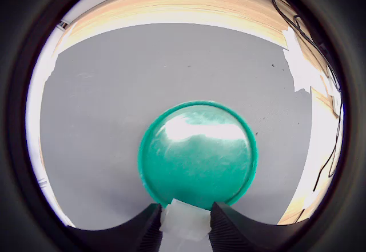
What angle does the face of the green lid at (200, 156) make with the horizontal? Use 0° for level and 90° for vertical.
1°.
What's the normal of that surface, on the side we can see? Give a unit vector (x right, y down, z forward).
(-0.10, 0.01, -1.00)
